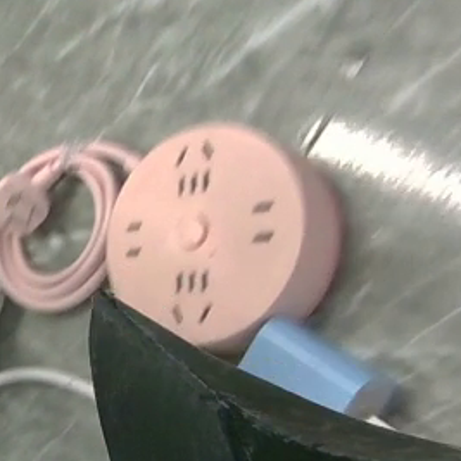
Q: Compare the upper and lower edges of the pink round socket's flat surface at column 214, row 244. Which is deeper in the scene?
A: Upper
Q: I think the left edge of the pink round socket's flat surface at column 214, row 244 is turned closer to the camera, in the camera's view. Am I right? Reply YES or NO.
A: NO
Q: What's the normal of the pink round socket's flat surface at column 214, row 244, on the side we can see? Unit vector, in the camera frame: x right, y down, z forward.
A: [-0.54, -0.20, -0.82]
